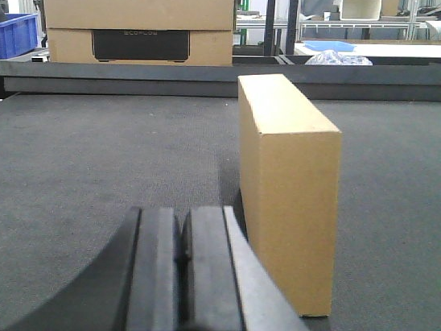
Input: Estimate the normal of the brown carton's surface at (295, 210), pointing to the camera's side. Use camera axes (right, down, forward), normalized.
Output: x=0.08, y=0.41, z=-0.91
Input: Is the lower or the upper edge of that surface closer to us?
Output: upper
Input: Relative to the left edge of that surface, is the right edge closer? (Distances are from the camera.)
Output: no
